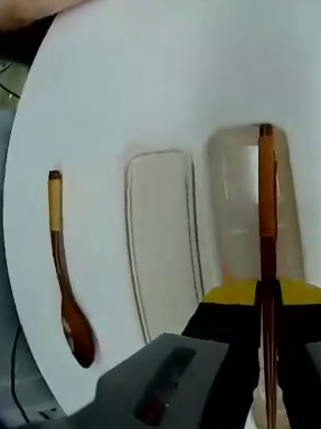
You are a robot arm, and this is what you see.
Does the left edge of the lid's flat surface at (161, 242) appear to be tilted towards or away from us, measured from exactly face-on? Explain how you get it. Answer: Normal (right, down, forward): (-0.41, -0.02, -0.91)
Result: away
